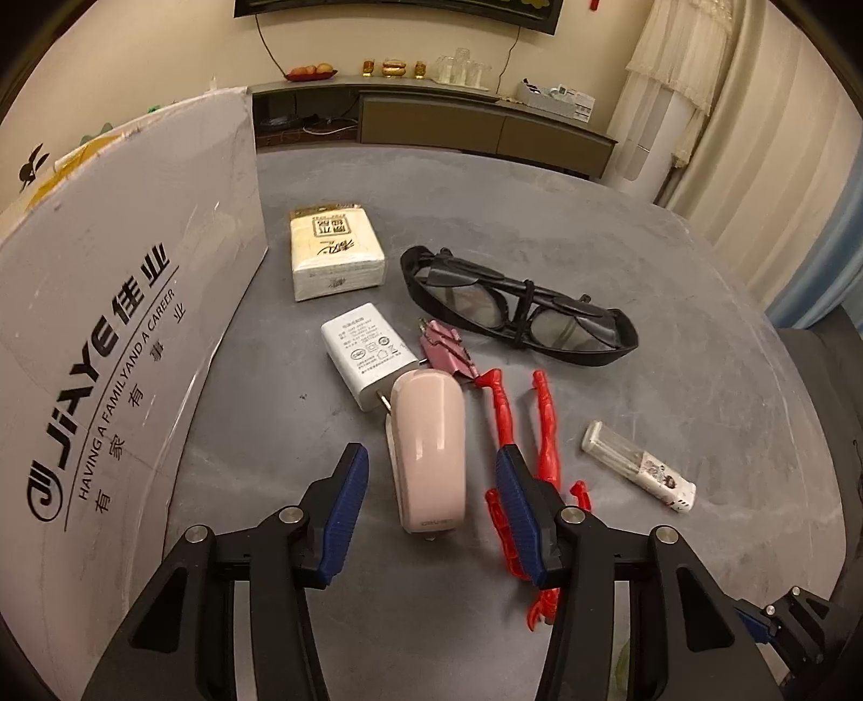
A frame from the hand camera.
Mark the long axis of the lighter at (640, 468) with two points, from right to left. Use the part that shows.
(694, 504) and (585, 431)

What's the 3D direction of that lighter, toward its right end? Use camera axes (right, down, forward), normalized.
(0.79, 0.50, -0.34)

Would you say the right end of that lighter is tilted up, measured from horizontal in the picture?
No.

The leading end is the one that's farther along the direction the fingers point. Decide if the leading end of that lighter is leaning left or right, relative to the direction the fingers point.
Left.

